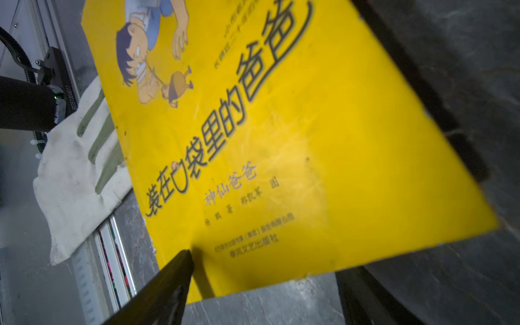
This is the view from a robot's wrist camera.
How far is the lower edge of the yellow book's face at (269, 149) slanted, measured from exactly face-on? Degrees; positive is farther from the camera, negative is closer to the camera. 2
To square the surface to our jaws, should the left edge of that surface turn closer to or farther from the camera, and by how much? turn it 31 degrees closer to the camera
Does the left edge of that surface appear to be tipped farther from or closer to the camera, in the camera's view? farther
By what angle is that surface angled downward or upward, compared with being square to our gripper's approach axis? 23 degrees up
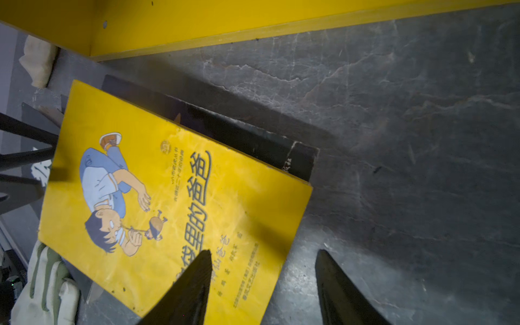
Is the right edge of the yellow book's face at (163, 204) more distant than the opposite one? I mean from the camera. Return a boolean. false
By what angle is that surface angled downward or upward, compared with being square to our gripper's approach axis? 25 degrees up
